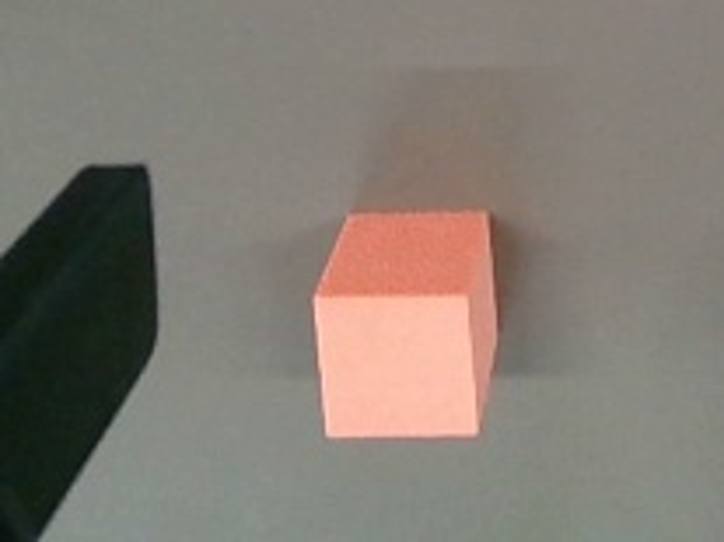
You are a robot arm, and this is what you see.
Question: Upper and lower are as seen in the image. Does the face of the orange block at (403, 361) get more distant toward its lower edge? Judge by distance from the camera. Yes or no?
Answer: Yes.

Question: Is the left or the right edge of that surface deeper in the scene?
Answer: Left.

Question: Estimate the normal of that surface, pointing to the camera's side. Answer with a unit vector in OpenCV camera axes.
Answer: [-0.19, 0.53, -0.83]

